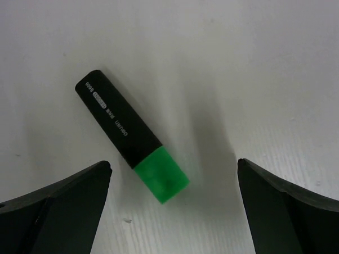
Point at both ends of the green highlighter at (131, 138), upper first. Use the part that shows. (84, 76) and (175, 194)
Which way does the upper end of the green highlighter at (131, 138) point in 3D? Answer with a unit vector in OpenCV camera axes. [-0.62, -0.78, 0.13]
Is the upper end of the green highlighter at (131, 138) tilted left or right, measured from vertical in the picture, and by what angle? left by 38 deg
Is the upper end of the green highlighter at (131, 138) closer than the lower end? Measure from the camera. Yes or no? no
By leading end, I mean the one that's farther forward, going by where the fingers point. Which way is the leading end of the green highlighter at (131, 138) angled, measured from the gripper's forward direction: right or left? left
